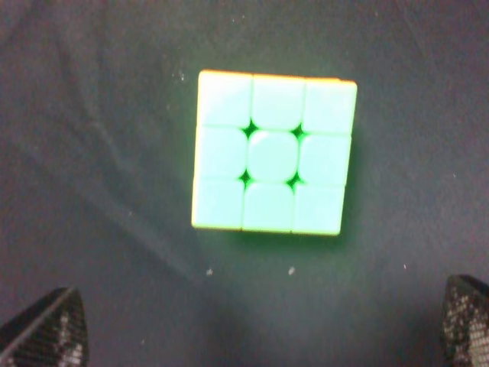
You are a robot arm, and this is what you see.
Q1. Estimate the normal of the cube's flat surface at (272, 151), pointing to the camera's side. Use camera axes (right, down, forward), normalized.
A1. x=0.07, y=0.19, z=-0.98

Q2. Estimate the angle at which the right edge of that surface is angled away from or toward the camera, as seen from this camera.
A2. Away from the camera by 7°.

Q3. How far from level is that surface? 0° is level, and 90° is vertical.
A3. 1°.

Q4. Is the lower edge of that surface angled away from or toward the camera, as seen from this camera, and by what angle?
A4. Away from the camera by 7°.

